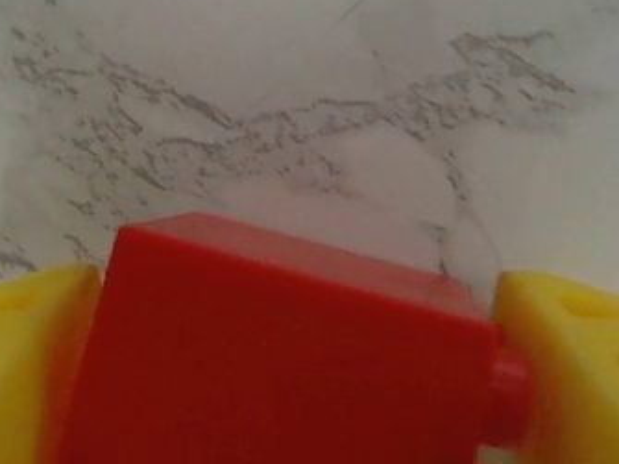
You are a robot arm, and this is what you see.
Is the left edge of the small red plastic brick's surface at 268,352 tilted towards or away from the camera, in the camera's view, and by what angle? 4 degrees away from the camera
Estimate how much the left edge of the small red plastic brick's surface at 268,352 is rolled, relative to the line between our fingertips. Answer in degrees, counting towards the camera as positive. -1
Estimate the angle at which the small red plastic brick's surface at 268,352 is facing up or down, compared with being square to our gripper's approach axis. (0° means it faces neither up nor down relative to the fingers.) 40 degrees up
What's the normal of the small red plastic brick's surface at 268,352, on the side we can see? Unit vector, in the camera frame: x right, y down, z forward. x=-0.01, y=0.01, z=-1.00
